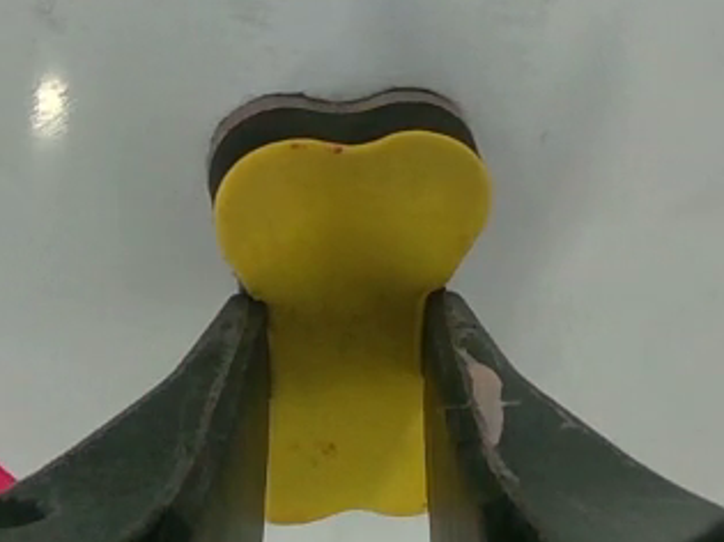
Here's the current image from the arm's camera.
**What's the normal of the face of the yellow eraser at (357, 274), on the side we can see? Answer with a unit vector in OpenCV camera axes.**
(0.11, 0.30, -0.95)

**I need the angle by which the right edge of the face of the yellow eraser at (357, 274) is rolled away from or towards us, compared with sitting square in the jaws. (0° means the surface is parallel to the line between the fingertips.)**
6° away

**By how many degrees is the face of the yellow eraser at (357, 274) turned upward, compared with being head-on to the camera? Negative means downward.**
-18

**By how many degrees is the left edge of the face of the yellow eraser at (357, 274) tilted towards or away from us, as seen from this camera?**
6° towards

